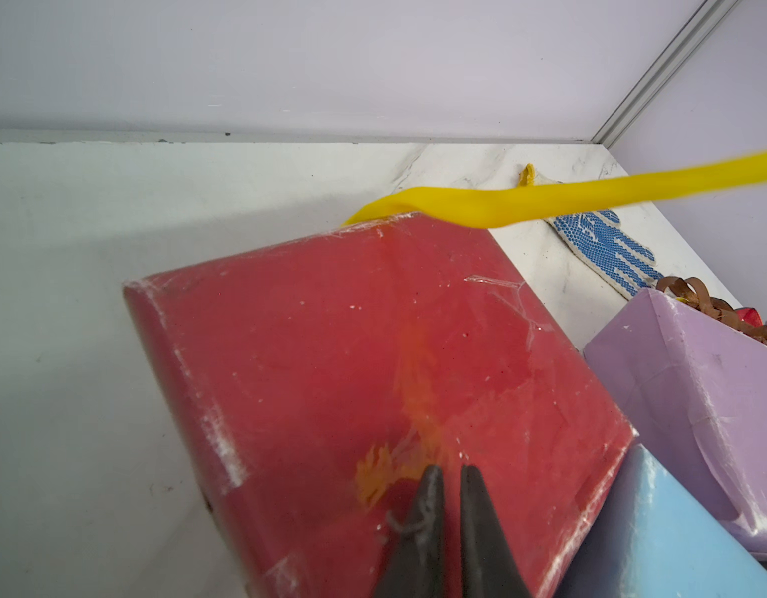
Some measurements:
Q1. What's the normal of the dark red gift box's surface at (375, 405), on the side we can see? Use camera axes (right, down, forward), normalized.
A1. [0.28, -0.54, -0.79]

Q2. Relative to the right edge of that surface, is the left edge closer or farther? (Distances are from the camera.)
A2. closer

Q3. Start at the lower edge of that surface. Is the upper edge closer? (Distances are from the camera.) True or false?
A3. false

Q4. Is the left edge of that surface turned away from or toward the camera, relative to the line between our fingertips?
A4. toward

